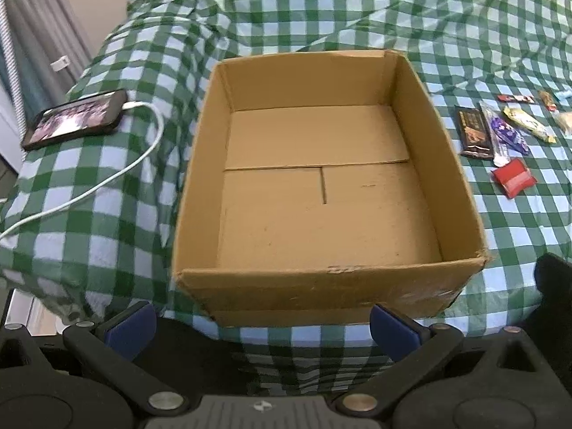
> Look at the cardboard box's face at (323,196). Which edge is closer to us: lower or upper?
lower
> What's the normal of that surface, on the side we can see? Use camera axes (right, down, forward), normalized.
[-0.08, -0.54, -0.84]
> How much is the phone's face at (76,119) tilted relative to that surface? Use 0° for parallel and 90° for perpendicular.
4°
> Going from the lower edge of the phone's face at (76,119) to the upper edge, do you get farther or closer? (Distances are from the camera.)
farther
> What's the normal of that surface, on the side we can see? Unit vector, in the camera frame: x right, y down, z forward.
[-0.01, -0.54, -0.84]
